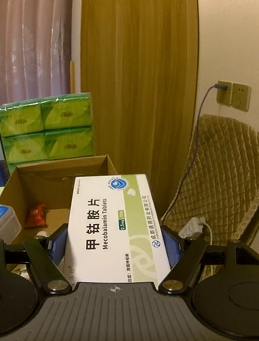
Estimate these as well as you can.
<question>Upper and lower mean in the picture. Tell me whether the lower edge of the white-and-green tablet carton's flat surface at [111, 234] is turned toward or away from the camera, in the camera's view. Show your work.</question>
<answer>Normal (right, down, forward): (0.02, -0.81, -0.58)
Result: toward</answer>
